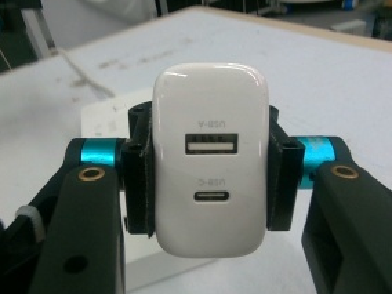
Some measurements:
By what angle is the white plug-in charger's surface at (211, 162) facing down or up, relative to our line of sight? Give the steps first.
Normal (right, down, forward): (0.02, 0.12, -0.99)
Result: Down by 10°.
